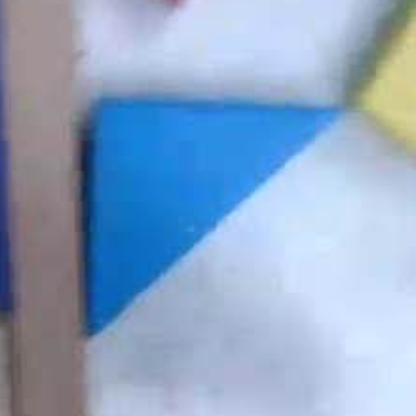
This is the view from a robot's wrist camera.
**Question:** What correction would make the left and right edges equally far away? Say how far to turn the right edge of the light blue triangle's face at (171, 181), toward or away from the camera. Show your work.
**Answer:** Normal (right, down, forward): (0.04, 0.16, -0.99)
Result: 0 degrees

